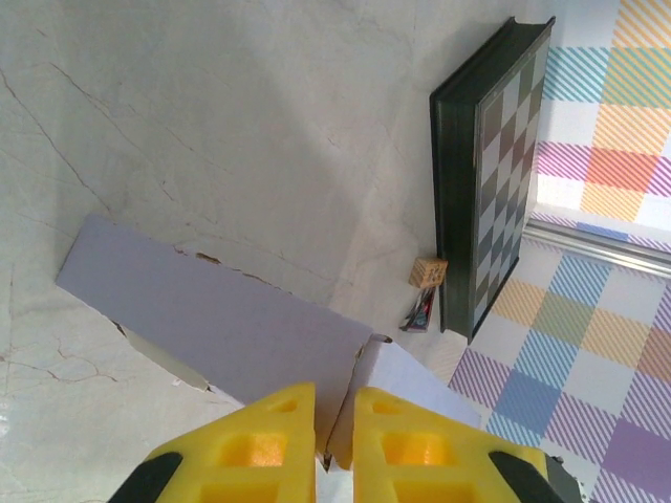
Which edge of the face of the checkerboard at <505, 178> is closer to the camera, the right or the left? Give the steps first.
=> Normal (right, down, forward): x=0.78, y=0.31, z=-0.54
Result: the left edge
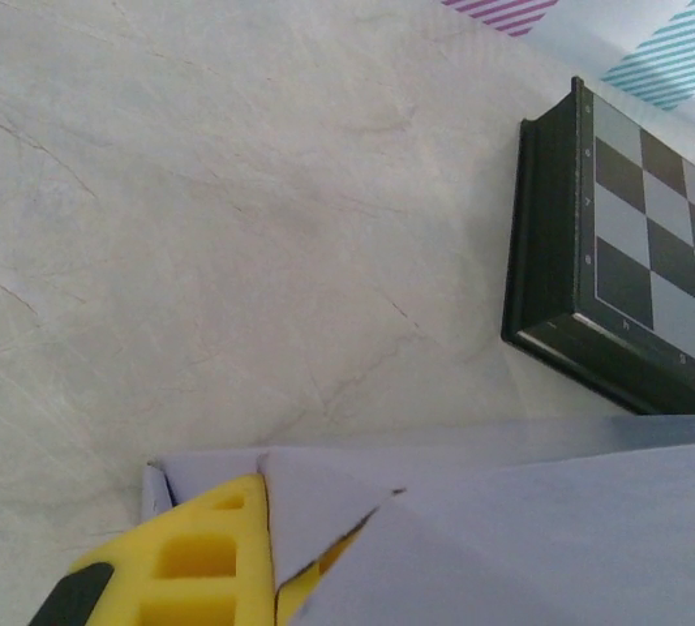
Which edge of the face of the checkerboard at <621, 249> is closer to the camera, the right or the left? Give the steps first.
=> Normal (right, down, forward): x=0.51, y=-0.35, z=-0.79
Result: the left edge
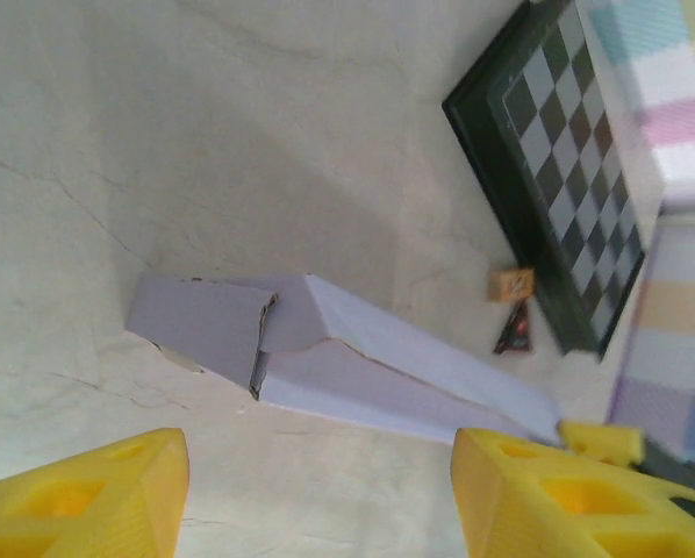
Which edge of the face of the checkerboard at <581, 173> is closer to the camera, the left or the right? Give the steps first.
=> Normal (right, down, forward): x=0.66, y=0.07, z=-0.75
Result: the left edge
